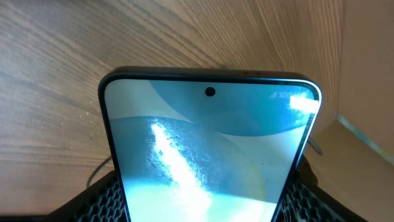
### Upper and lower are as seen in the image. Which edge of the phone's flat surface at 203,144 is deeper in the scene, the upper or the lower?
lower

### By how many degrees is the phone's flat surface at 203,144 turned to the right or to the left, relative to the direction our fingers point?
left by 1 degree

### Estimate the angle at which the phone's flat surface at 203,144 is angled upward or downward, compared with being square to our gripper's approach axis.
down by 2 degrees

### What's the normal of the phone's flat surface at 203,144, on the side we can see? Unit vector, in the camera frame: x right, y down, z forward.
[-0.02, 0.47, -0.88]

